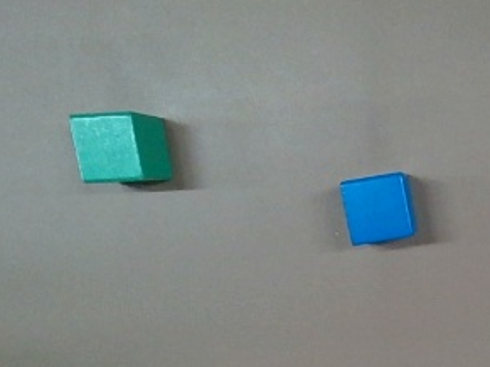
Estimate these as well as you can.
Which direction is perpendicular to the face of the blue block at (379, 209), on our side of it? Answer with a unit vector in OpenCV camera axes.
x=-0.33, y=0.03, z=-0.94

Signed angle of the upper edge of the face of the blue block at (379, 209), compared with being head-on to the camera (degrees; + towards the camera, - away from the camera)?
3

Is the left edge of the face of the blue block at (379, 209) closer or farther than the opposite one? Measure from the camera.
Farther.

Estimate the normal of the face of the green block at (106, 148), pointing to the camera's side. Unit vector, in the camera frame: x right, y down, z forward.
x=-0.32, y=0.00, z=-0.95

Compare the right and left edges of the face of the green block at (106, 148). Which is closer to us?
The right edge.

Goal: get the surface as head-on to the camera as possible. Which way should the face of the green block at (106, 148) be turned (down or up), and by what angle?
Turn it down by 2 degrees.

